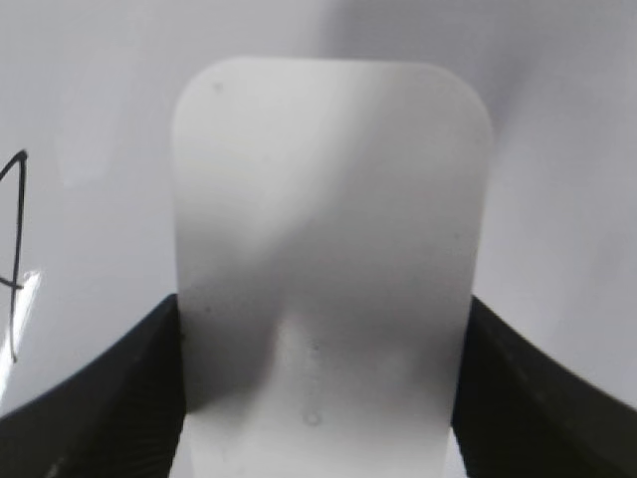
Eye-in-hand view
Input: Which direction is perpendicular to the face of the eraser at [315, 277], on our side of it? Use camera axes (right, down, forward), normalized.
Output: [-0.08, 0.32, -0.94]
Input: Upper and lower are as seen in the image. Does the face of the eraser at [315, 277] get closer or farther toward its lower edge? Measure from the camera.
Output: farther
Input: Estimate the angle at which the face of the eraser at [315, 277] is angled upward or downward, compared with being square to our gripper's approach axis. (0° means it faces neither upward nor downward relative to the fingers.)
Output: upward by 8 degrees
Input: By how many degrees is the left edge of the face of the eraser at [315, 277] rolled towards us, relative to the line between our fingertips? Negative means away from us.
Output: -6
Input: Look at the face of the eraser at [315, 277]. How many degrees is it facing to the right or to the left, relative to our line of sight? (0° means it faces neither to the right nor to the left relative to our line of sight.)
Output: to the left by 5 degrees
